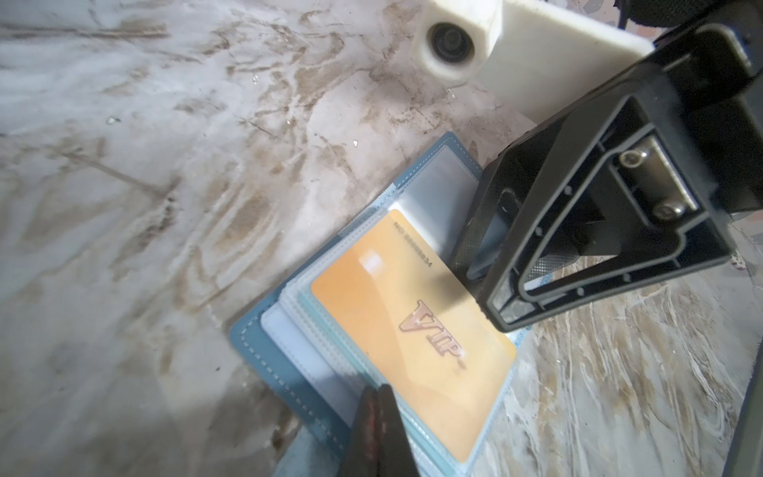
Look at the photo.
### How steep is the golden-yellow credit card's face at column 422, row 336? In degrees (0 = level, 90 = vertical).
3°.

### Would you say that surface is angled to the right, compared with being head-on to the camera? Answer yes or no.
Yes.

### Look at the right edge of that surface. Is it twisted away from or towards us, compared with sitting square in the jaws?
Away from us.

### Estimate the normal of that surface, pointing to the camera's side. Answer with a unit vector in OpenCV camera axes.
x=0.38, y=-0.37, z=-0.85

